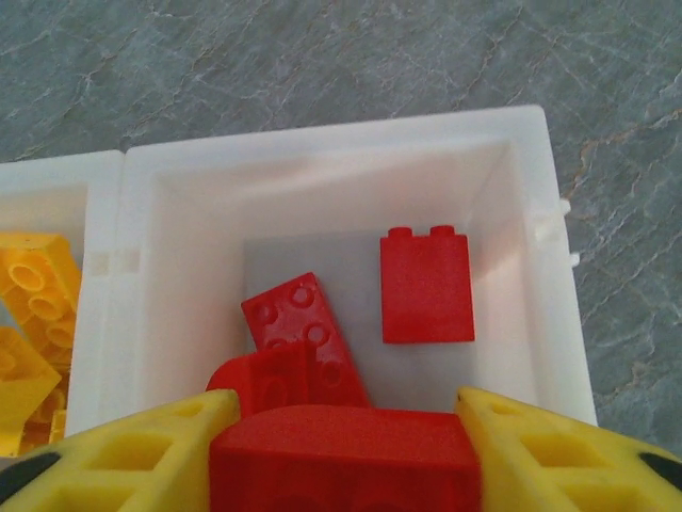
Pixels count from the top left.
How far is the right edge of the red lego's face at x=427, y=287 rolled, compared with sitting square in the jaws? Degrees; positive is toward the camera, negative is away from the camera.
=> 8
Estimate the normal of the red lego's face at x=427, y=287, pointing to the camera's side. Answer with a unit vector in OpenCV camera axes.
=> [-0.15, -0.19, -0.97]
